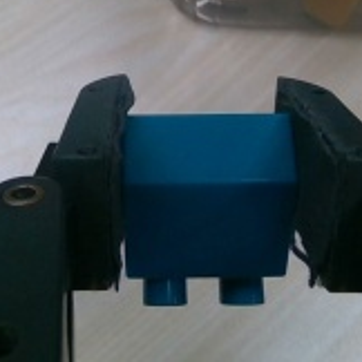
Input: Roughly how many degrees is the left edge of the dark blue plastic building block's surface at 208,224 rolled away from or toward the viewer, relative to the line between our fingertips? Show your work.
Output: Normal (right, down, forward): x=0.04, y=0.50, z=-0.87
Line between the fingertips: x=1.00, y=0.00, z=0.04
Result: 0°
